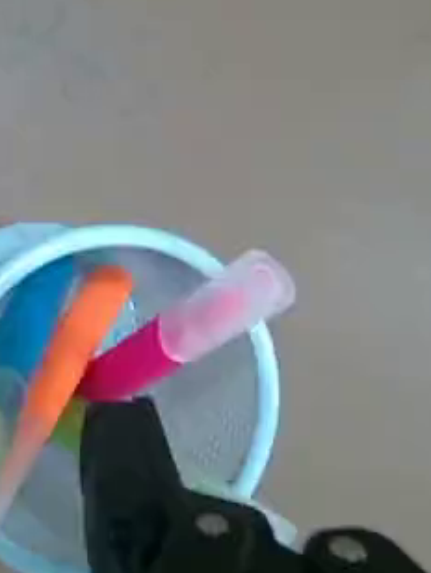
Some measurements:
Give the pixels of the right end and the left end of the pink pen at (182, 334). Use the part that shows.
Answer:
(286, 271) and (80, 397)
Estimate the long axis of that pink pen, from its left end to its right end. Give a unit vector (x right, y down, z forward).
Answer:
(0.78, -0.51, -0.35)
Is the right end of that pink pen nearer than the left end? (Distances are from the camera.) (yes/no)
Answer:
Yes
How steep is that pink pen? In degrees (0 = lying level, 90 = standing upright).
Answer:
37°
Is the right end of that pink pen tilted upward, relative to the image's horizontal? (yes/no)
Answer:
Yes
